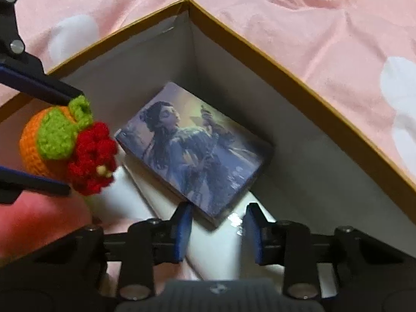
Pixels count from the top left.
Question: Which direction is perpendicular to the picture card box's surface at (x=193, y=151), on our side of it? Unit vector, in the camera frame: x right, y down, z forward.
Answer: [-0.09, -0.43, -0.90]

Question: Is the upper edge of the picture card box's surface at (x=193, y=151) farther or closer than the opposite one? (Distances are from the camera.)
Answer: farther

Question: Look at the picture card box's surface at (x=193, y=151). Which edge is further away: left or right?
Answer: left

